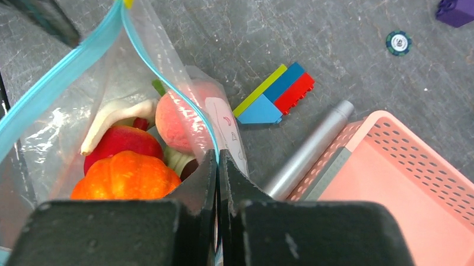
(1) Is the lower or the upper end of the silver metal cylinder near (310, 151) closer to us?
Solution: The lower end.
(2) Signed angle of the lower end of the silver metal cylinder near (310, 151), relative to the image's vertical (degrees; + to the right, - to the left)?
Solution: -38
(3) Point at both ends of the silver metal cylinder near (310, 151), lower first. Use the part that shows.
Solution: (272, 198) and (349, 101)
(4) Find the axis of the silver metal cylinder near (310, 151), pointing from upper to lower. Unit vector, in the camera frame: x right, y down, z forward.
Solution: [-0.65, 0.74, -0.20]
